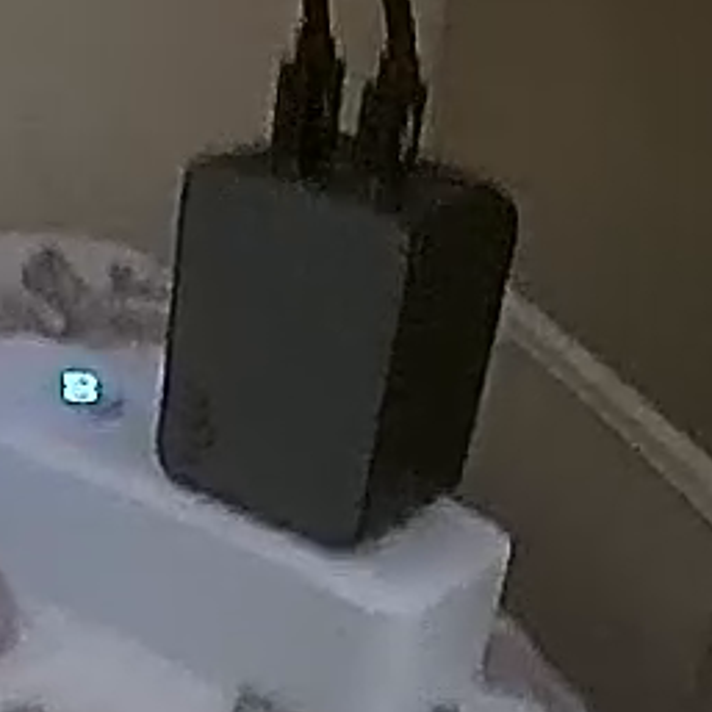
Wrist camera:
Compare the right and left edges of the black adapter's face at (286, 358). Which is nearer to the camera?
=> Right
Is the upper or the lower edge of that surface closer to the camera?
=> Upper
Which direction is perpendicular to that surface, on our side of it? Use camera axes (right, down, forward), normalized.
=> [-0.44, 0.28, -0.85]
